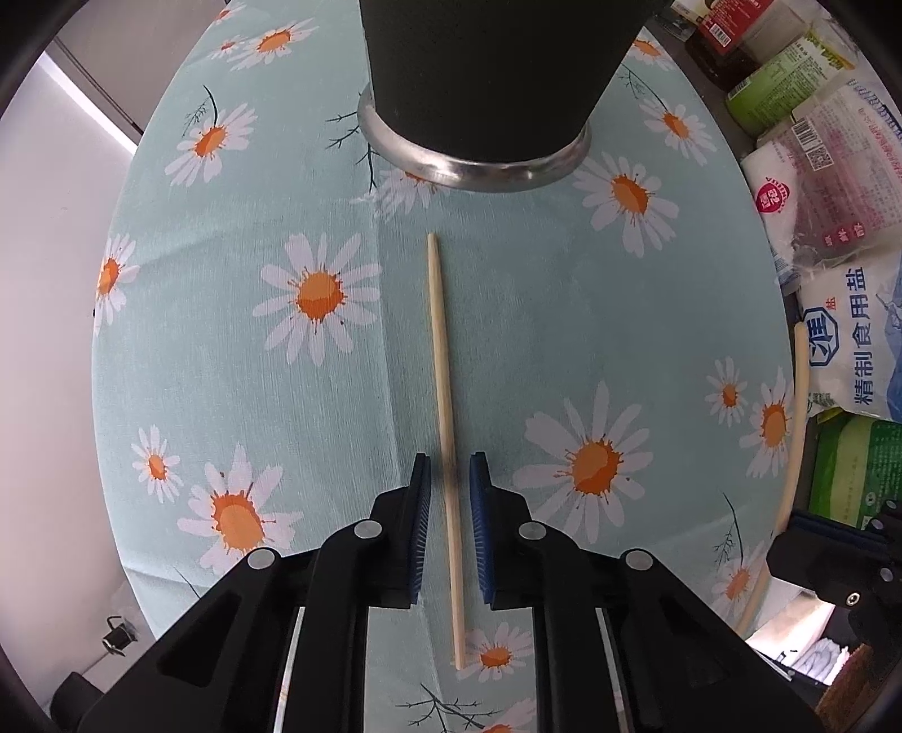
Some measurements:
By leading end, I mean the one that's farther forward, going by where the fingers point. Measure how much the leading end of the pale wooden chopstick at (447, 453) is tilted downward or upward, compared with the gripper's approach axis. Upward by 72°
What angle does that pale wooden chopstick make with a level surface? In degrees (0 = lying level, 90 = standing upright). 0°
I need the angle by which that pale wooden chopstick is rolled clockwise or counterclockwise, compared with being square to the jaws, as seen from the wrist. Counterclockwise by 4°
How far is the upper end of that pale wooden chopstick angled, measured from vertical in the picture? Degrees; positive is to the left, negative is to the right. 4
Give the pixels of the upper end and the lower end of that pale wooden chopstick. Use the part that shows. (433, 232) and (464, 669)
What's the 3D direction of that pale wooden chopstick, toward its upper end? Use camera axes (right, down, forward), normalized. [-0.07, -0.99, 0.08]
